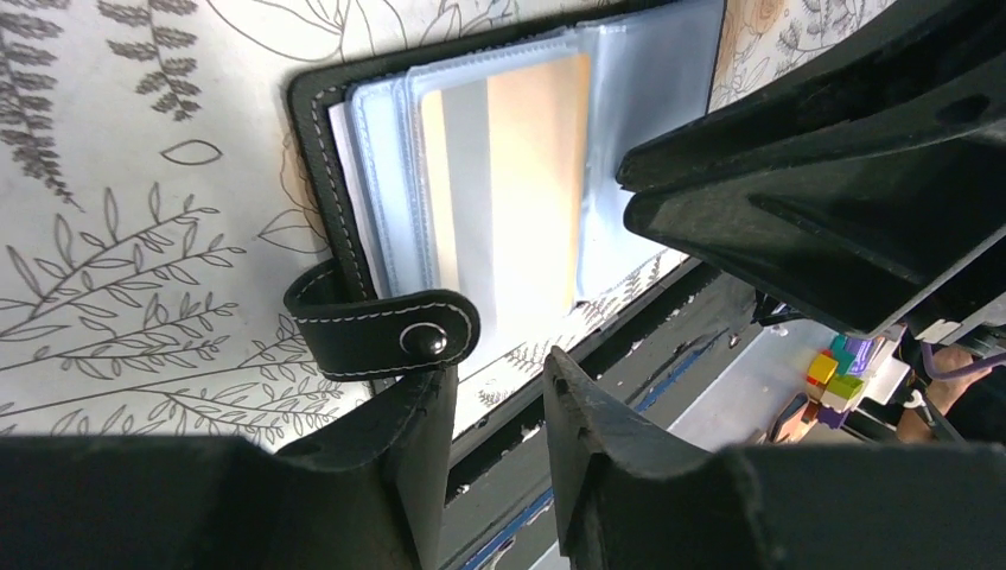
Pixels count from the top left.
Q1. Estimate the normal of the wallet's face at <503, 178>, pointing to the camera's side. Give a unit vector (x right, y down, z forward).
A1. x=0.66, y=0.43, z=-0.62

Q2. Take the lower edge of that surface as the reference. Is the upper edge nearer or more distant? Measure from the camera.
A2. Nearer

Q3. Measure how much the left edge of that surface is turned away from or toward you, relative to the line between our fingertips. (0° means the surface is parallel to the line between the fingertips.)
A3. Toward me by 41 degrees

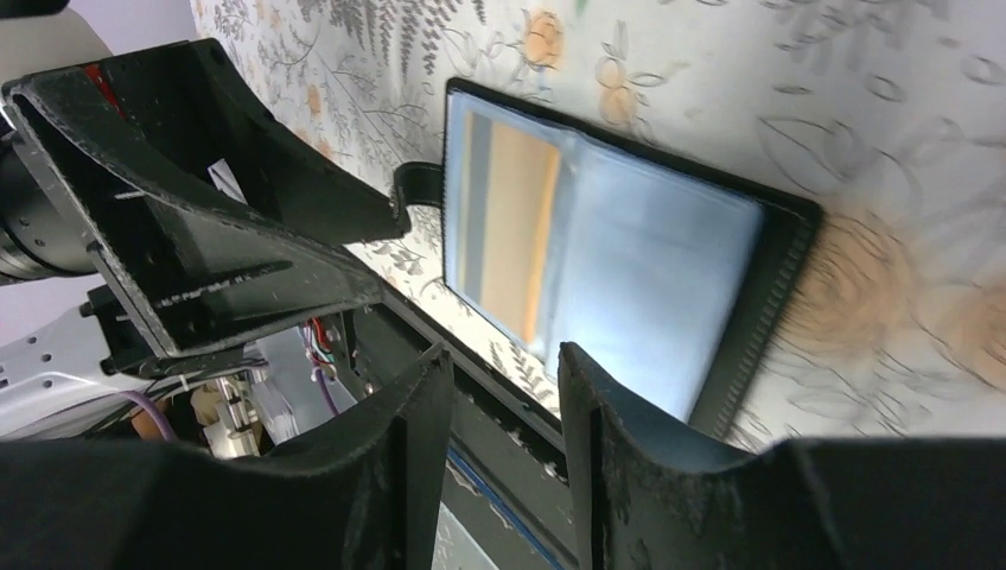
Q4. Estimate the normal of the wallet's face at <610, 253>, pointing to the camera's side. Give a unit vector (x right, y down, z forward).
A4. x=-0.76, y=0.30, z=-0.57

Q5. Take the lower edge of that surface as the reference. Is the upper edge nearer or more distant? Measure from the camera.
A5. Nearer

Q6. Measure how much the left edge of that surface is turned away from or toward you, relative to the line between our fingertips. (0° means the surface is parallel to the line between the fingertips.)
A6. Away from me by 49 degrees

